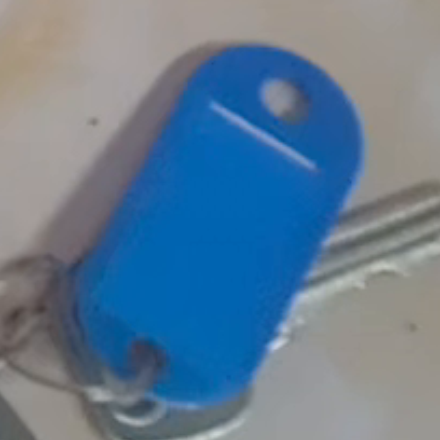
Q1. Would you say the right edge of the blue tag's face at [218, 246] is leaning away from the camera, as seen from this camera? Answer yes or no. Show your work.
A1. Normal (right, down, forward): [0.38, -0.23, -0.90]
Result: yes

